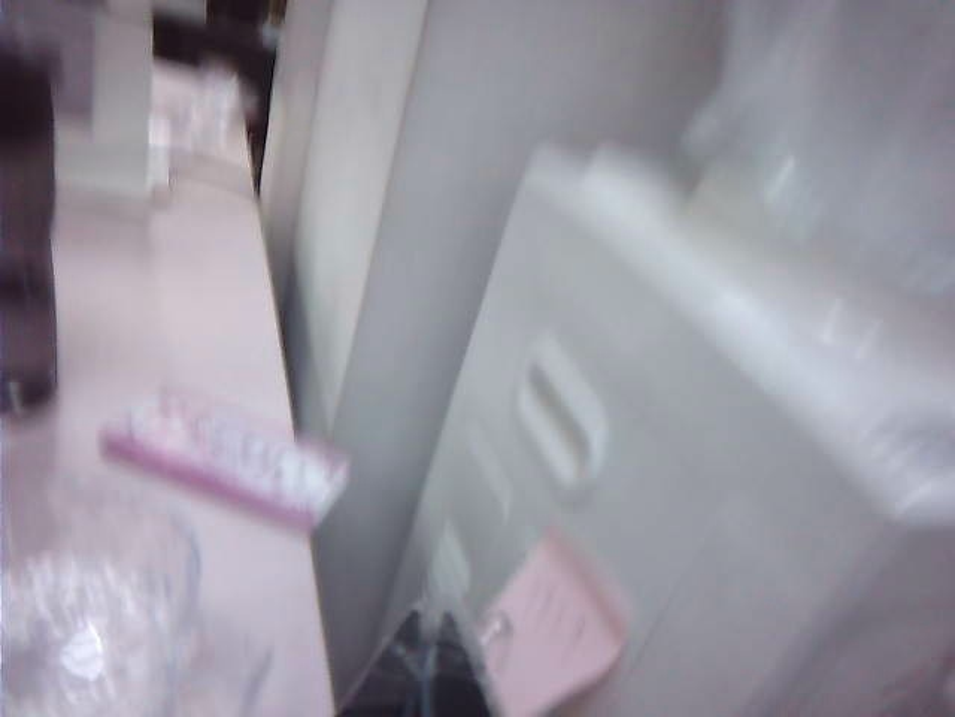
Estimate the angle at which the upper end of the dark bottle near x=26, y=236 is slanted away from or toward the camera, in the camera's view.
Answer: 27° toward
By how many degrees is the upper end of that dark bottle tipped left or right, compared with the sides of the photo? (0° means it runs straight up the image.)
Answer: 0°
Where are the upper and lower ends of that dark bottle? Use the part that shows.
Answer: x=26, y=51 and x=29, y=411
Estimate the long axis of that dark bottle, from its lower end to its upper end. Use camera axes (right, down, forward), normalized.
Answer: x=0.30, y=-0.82, z=-0.48
